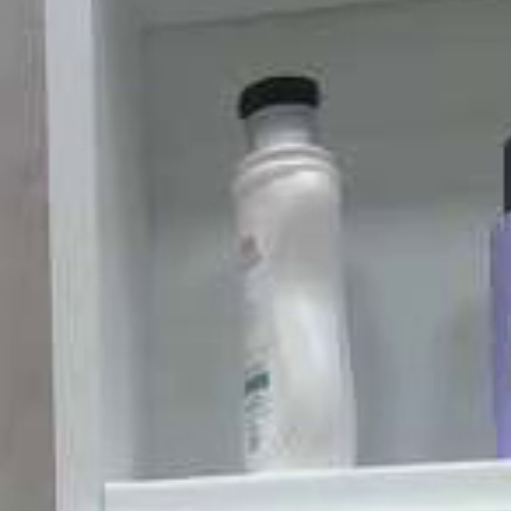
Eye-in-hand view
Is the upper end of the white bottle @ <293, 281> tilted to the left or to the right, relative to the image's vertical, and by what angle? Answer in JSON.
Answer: {"direction": "left", "degrees": 2}
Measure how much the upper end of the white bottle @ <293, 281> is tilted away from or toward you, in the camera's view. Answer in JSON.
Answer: {"direction": "away", "degrees": 20}
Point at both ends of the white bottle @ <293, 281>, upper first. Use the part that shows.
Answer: <285, 77> and <300, 469>
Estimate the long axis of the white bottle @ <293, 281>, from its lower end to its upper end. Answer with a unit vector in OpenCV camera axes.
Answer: x=-0.05, y=-0.93, z=0.36
